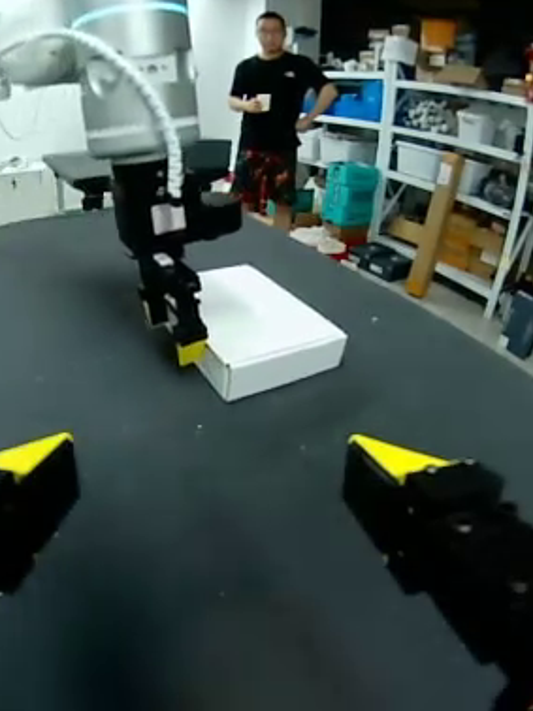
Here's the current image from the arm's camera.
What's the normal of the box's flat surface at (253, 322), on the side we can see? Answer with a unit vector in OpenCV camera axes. (0.11, -0.81, -0.58)
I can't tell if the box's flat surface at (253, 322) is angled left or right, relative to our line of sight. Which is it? right
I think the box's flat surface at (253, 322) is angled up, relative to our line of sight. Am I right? yes
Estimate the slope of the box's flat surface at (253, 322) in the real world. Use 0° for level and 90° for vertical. 1 degree
